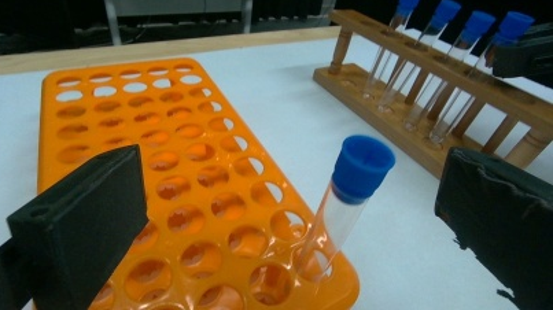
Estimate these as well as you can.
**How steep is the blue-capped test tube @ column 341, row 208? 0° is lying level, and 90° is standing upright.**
88°

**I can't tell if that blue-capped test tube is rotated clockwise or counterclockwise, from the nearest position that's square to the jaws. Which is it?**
CW

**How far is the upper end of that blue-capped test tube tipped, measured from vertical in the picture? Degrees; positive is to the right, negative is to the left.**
27

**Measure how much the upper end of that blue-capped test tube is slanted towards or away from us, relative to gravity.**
2° away

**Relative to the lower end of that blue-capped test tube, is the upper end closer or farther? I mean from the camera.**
closer

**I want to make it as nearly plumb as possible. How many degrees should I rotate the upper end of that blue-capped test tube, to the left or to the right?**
turn it 1° left

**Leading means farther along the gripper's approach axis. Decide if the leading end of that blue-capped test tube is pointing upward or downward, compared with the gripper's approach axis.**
down

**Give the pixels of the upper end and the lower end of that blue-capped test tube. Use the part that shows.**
column 376, row 139 and column 305, row 279

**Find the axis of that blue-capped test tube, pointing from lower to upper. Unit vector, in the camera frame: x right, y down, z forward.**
(0.18, -0.74, -0.64)

